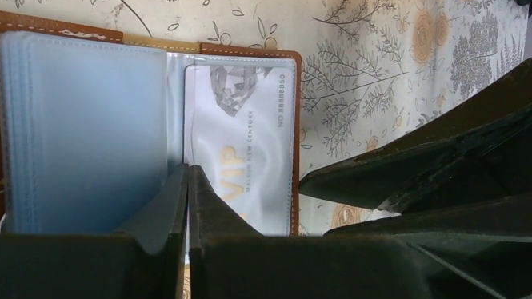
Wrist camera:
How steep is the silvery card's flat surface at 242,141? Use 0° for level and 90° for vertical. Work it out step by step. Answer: Normal (right, down, forward): (0.60, 0.18, -0.78)
Up: (0.75, 0.16, -0.65)
Result: 11°.
